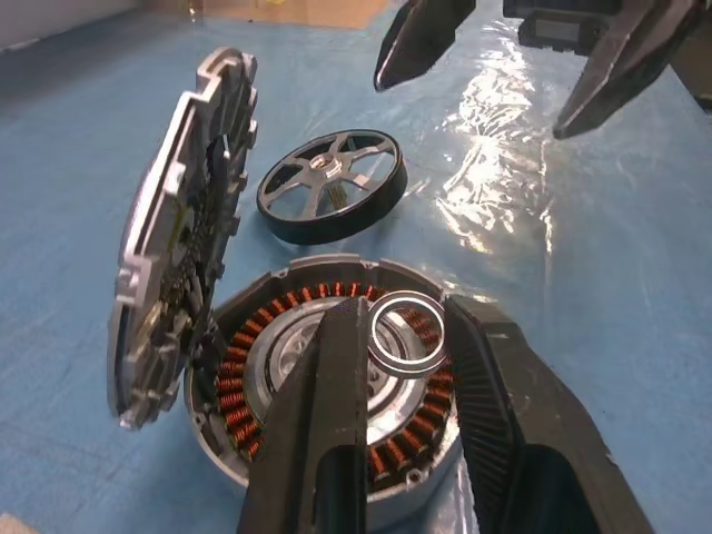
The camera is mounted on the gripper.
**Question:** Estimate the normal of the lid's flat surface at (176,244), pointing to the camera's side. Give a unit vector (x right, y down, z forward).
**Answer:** [0.95, 0.27, 0.17]

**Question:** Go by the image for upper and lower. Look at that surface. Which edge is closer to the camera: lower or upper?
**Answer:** upper

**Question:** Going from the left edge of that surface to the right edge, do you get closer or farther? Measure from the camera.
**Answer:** farther

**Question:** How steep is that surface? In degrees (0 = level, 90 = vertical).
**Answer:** 70 deg

